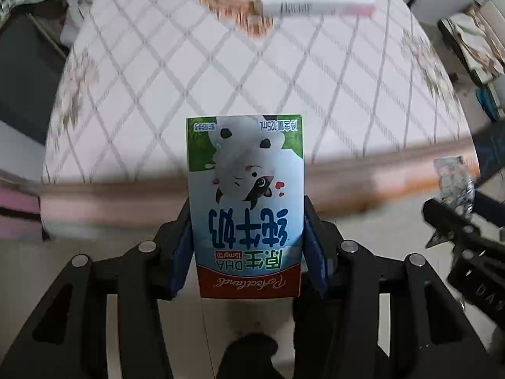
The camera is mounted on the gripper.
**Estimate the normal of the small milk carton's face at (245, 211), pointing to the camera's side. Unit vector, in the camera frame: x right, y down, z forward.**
[0.00, 0.15, -0.99]

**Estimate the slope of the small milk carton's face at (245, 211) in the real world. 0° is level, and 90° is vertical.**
17°.

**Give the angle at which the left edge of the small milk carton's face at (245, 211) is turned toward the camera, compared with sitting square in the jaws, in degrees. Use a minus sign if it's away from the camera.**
-2

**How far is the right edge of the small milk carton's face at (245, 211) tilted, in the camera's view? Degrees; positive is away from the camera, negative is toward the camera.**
-2

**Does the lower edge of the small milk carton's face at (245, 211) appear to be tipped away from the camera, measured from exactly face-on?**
Yes.

